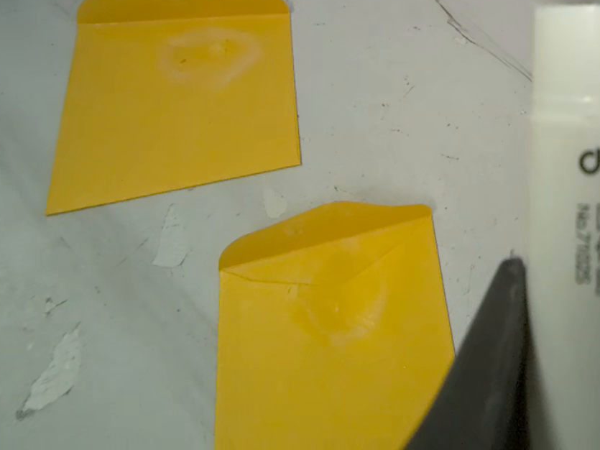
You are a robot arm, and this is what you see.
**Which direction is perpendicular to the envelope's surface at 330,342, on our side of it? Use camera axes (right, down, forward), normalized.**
(-0.04, -0.28, -0.96)

